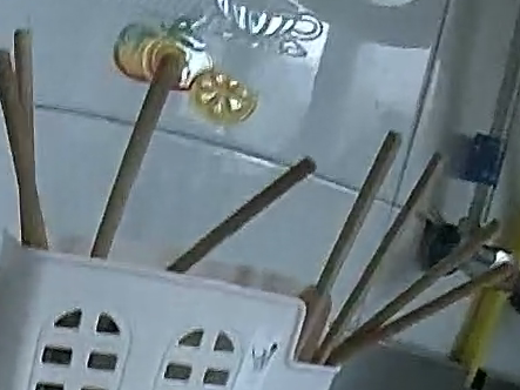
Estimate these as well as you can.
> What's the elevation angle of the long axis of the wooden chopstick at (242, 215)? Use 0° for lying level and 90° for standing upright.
55°
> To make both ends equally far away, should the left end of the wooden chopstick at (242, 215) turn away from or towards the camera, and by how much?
turn it towards the camera by 8°
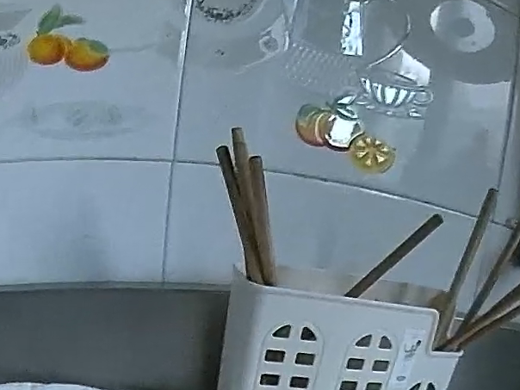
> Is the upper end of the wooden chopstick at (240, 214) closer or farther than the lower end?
closer
